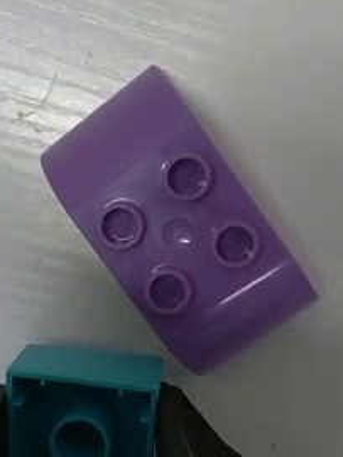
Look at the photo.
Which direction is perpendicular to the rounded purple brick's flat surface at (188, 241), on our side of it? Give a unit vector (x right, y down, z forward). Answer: (-0.01, 0.08, -1.00)
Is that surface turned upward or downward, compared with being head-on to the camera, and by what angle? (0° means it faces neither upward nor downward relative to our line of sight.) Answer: 6 deg down.
